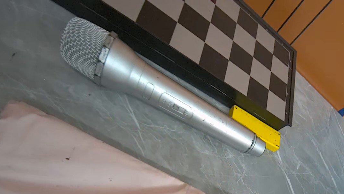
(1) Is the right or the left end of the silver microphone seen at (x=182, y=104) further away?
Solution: Right
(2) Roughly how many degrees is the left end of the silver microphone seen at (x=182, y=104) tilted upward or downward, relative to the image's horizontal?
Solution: Up by 30 degrees
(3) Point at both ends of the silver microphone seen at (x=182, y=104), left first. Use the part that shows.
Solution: (x=62, y=34) and (x=263, y=151)
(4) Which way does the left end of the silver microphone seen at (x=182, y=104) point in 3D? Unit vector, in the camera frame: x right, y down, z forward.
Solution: [-0.89, -0.44, -0.14]
